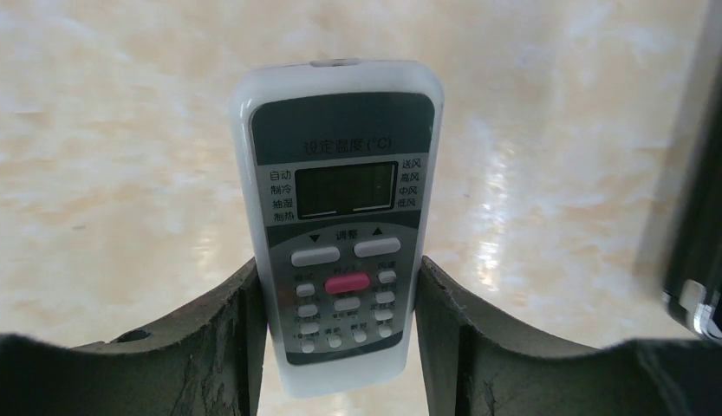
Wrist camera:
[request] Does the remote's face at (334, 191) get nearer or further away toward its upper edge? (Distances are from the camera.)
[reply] Nearer.
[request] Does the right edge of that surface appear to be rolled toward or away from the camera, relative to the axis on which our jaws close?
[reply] Away.
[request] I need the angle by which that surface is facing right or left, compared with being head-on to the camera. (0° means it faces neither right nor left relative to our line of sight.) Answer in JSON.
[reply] {"direction": "right", "degrees": 12}
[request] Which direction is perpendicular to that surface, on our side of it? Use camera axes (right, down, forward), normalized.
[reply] x=0.25, y=0.52, z=-0.82
